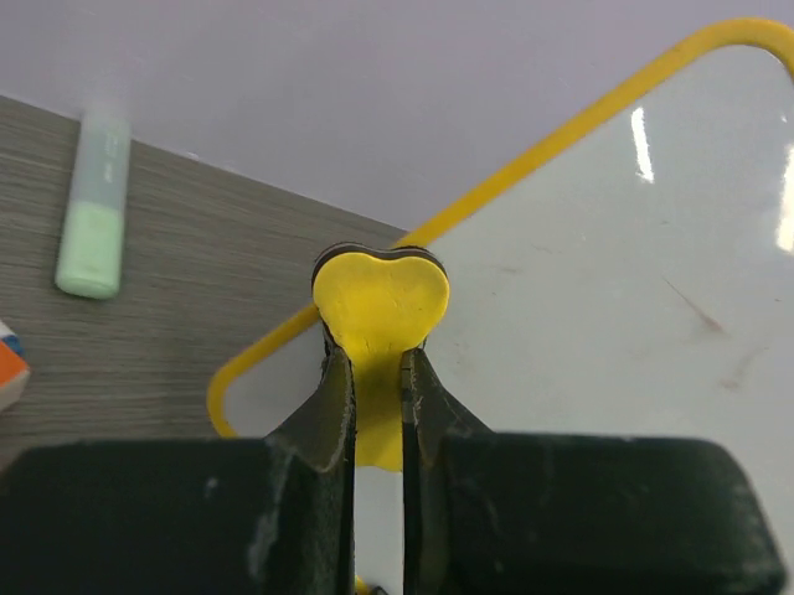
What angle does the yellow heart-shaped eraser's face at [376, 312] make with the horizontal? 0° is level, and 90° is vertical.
58 degrees.
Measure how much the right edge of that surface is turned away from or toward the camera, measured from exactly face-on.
3 degrees away from the camera.
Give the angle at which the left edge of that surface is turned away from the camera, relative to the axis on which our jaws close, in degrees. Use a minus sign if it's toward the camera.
-5
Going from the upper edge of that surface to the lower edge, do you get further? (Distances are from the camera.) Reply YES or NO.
YES
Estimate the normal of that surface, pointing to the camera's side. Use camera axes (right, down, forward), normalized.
(0.09, 0.18, -0.98)
